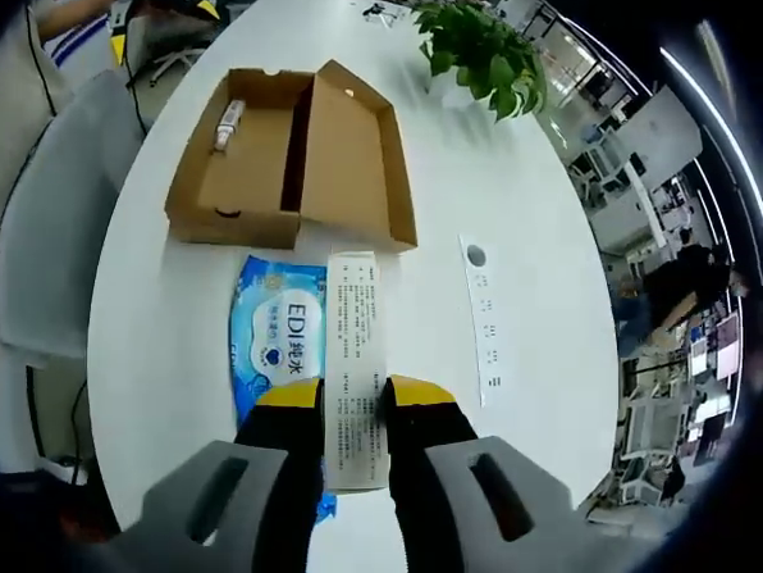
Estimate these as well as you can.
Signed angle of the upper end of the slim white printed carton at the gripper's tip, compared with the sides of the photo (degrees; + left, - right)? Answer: 1
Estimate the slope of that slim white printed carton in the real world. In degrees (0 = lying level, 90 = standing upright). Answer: 7 deg
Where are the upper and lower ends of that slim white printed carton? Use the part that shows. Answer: x=353, y=251 and x=357, y=494
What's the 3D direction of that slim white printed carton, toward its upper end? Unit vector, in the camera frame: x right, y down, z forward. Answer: (-0.06, -0.92, 0.39)
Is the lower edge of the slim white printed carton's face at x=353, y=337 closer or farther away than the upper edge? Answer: closer
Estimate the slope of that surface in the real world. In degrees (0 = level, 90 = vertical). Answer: 15 deg
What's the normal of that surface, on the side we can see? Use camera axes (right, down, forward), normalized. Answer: (0.15, -0.44, -0.89)
